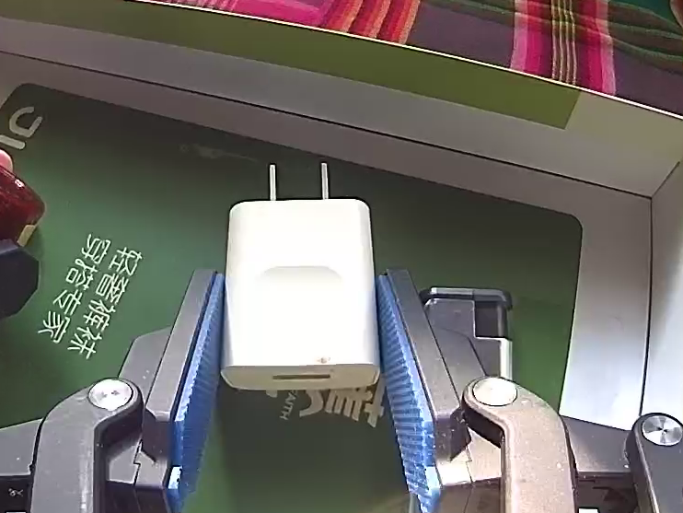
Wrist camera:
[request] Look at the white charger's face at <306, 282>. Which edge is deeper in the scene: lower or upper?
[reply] Upper.
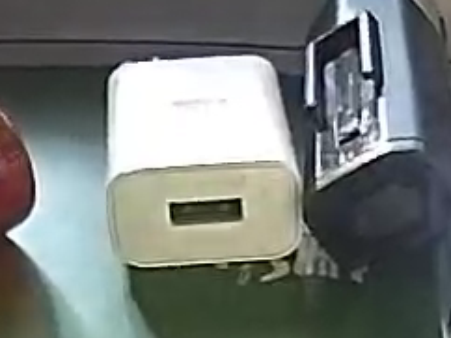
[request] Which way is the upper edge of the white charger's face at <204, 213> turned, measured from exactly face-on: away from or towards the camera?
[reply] Towards.
